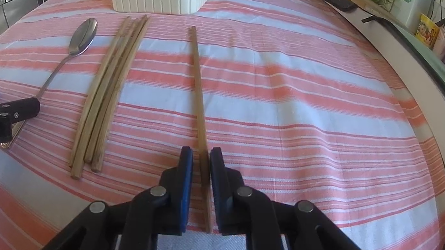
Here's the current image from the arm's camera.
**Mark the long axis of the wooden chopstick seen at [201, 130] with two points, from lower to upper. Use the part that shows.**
[209, 233] and [193, 26]

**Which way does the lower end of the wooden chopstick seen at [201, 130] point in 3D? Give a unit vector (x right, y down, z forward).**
(0.13, 0.80, -0.59)

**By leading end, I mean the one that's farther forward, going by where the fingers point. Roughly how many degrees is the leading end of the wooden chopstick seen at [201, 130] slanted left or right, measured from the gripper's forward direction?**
left by 4 degrees

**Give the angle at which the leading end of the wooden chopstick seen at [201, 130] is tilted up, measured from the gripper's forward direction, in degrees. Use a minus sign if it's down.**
31

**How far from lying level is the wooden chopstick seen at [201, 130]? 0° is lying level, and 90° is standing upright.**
1 degree

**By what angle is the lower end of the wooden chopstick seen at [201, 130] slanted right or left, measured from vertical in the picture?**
right by 4 degrees

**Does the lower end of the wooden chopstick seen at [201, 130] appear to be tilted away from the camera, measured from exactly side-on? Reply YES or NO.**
NO

